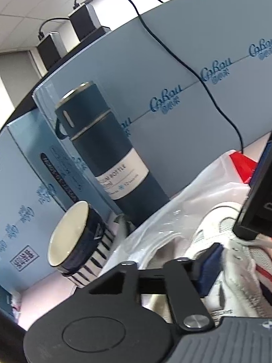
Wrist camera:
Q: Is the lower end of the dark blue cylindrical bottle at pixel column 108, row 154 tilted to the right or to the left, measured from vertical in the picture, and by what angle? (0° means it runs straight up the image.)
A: to the right by 34°
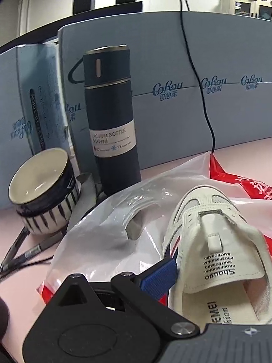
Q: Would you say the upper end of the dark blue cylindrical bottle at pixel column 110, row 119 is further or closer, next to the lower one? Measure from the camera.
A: closer
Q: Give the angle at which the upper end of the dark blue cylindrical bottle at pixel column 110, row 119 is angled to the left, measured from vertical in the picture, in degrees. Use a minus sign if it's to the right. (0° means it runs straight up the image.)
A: 7
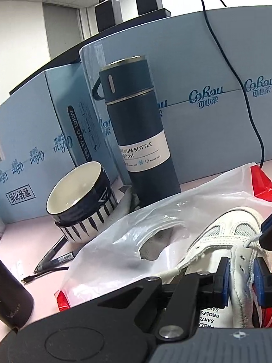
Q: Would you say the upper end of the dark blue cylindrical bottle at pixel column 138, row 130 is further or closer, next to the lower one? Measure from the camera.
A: closer
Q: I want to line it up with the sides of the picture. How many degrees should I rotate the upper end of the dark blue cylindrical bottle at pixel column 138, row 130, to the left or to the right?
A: turn it to the right by 15°
